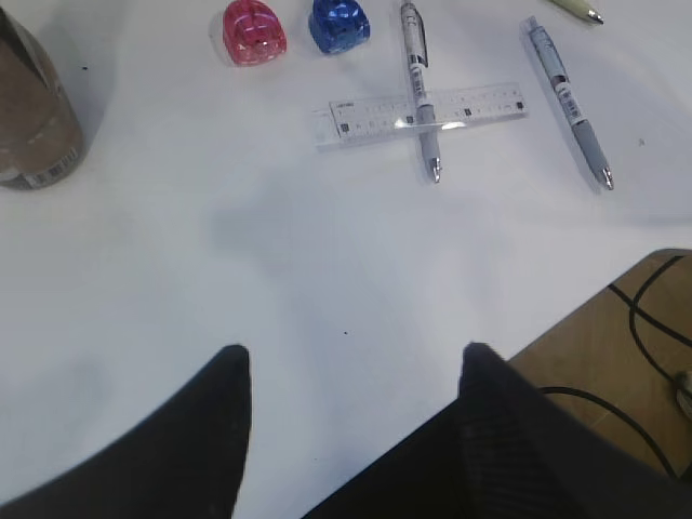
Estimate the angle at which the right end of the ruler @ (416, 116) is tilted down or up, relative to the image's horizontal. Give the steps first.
Ends: right (526, 101); left (314, 130)
Result: 8 degrees up
